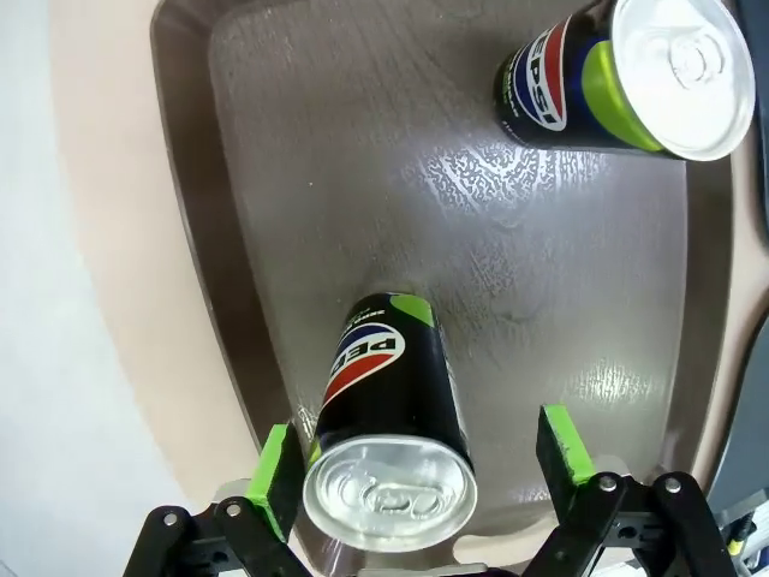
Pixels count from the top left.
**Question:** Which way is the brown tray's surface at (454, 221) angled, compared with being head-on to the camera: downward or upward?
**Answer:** down

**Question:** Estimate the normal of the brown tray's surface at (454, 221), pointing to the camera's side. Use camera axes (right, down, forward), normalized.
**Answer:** x=0.01, y=0.32, z=-0.95

